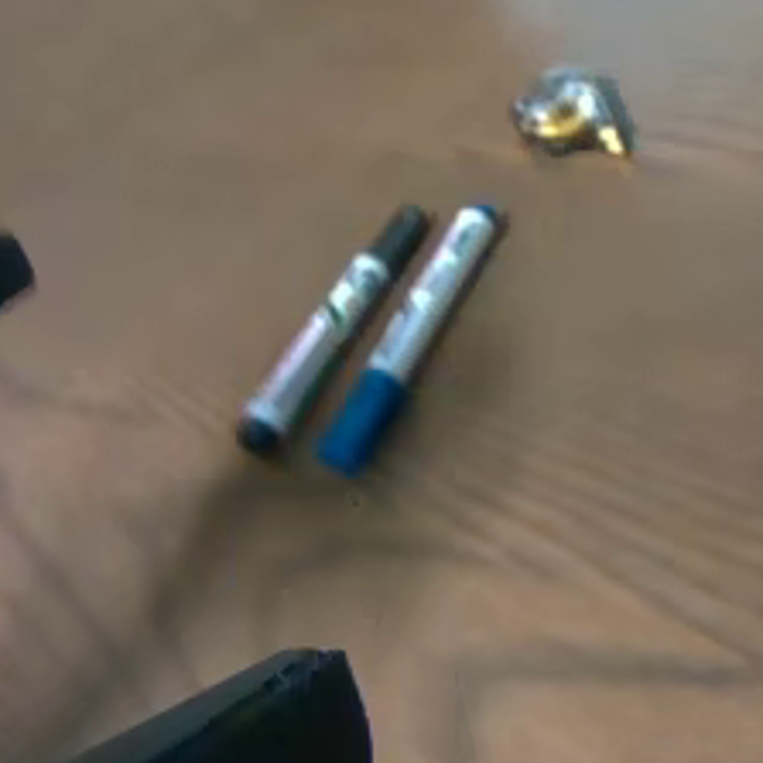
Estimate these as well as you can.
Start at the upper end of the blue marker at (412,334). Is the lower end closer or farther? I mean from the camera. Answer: closer
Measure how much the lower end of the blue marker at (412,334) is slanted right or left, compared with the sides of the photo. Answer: left by 31°
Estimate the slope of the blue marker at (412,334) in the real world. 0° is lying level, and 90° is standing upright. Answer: 0°
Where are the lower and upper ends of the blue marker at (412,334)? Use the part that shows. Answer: (332,468) and (488,207)
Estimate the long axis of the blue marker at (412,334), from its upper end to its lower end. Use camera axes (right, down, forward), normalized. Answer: x=-0.41, y=0.75, z=-0.52
